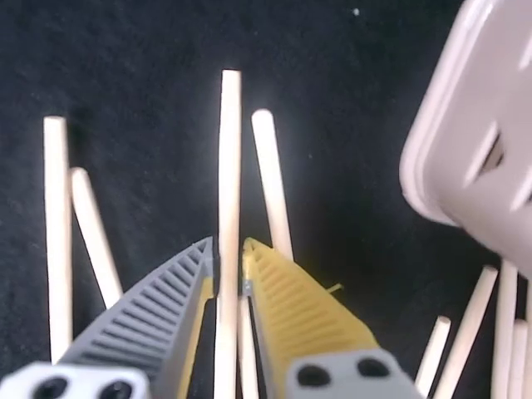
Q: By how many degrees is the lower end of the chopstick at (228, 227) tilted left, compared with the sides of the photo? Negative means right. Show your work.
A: Ends: lower (225, 398); upper (231, 70)
Result: 1
